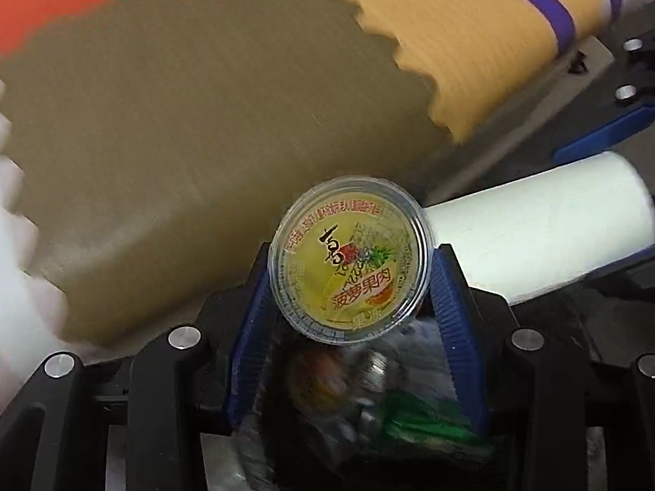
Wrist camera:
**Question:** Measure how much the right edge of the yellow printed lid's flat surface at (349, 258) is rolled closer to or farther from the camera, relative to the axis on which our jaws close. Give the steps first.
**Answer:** Normal (right, down, forward): x=0.21, y=0.09, z=-0.97
Line between the fingertips: x=1.00, y=0.01, z=-0.05
Result: farther from the camera by 15 deg

